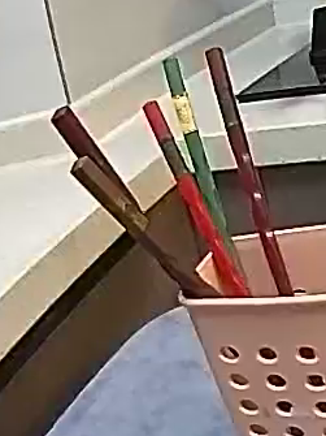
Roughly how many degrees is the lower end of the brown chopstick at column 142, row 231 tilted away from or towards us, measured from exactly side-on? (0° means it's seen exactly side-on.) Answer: Away by 35°.
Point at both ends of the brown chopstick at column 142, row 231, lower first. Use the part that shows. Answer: column 208, row 306 and column 78, row 156
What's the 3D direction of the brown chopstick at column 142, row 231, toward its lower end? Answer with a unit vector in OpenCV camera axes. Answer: (0.54, 0.62, 0.57)
